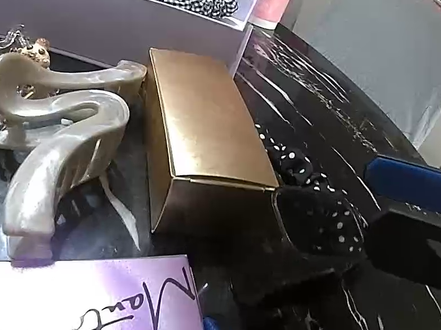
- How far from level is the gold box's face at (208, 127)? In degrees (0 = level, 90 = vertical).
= 1°
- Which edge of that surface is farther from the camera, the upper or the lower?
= Upper
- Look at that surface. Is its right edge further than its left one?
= Yes
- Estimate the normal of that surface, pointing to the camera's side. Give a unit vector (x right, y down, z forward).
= (0.34, -0.69, -0.64)
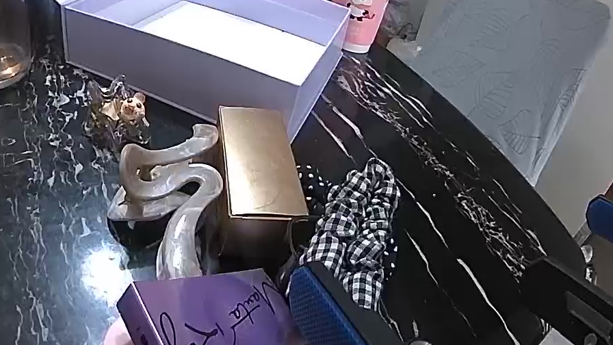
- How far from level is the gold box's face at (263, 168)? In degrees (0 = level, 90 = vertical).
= 2°
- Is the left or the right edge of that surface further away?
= Right
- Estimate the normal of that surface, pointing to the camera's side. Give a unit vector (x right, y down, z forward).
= (0.26, -0.73, -0.63)
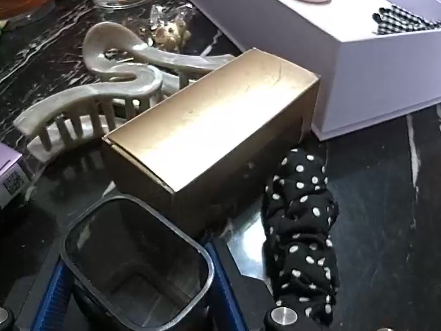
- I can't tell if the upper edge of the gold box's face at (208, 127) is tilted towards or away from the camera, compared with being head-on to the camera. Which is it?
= Away
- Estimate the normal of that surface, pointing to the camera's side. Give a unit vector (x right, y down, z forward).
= (0.02, -0.68, -0.73)
